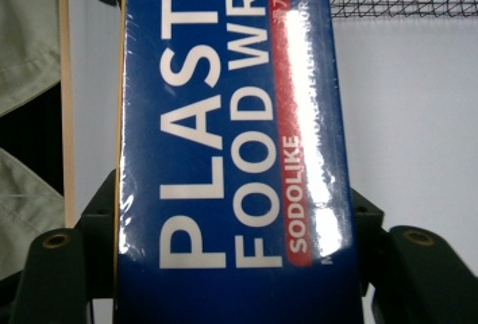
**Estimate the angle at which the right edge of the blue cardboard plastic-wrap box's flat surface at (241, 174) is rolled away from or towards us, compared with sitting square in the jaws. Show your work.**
Normal (right, down, forward): [0.15, -0.18, -0.97]
Line between the fingertips: [0.99, 0.01, 0.17]
Result: towards by 1 degree

